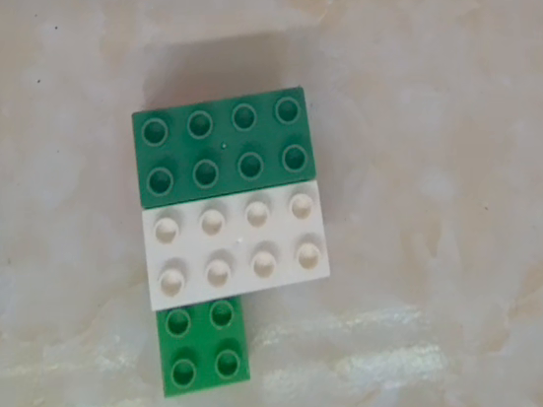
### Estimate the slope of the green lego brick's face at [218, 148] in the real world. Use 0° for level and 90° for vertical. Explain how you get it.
Normal (right, down, forward): [0.08, 0.01, -1.00]
Up: [0.11, 0.05, -0.99]
Result: 3°

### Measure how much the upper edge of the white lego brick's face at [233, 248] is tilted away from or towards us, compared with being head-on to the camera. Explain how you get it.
Normal (right, down, forward): [0.10, 0.07, -0.99]
Result: towards by 7°

